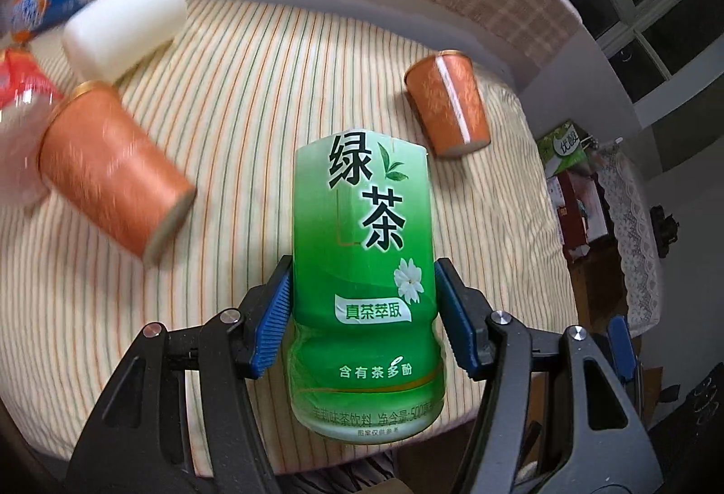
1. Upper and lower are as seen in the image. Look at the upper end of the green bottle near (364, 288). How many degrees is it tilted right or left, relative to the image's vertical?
2° left
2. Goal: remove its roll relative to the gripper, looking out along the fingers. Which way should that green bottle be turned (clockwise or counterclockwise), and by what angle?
turn it 2° clockwise
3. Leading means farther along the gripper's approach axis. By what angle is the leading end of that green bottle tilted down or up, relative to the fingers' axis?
53° up
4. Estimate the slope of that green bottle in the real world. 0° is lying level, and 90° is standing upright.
2°
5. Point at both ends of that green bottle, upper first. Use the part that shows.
(360, 129) and (370, 443)
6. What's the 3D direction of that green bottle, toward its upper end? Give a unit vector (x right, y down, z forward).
x=-0.03, y=-0.98, z=0.17
